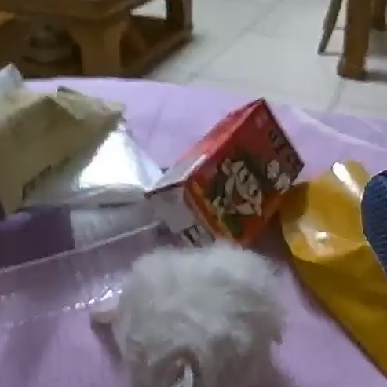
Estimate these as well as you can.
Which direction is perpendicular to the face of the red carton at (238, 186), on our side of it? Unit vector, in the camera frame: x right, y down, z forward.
[0.58, -0.19, -0.79]

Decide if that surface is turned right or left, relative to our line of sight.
right

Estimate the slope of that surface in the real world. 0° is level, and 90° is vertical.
54°

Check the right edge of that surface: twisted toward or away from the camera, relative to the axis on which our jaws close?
away

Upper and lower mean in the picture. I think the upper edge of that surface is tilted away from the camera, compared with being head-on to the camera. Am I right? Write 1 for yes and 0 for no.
1

